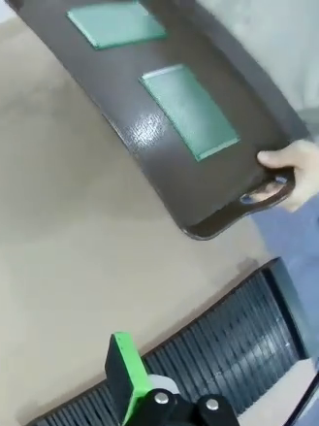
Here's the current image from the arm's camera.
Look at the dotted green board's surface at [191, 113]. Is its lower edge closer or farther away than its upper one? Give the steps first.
Normal (right, down, forward): x=0.39, y=-0.30, z=-0.87
Result: closer
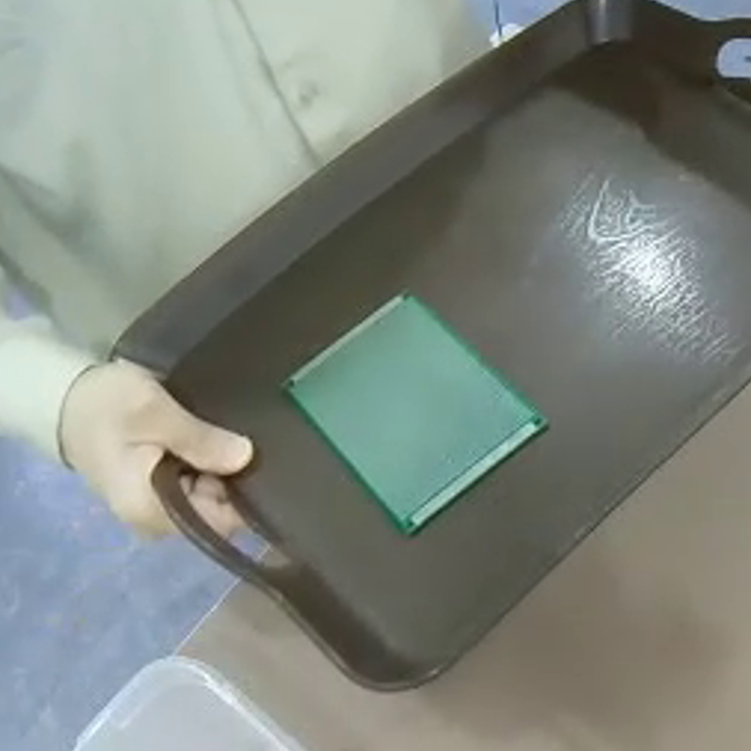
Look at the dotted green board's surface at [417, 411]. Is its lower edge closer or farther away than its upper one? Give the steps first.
Normal (right, down, forward): x=-0.36, y=-0.54, z=-0.76
Result: closer
